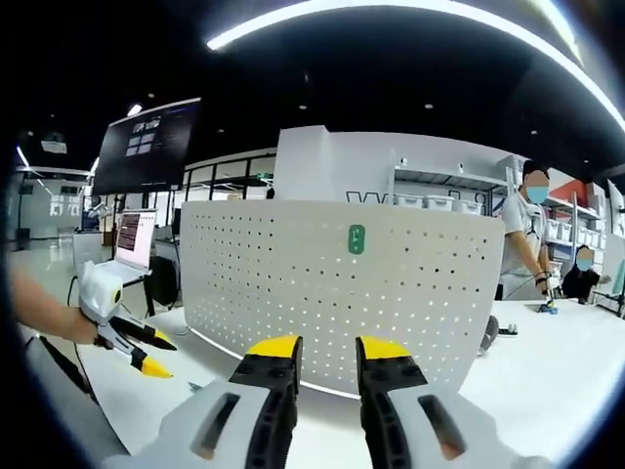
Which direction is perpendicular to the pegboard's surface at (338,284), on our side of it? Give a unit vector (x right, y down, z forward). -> [-0.38, 0.01, -0.93]
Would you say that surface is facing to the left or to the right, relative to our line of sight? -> to the left
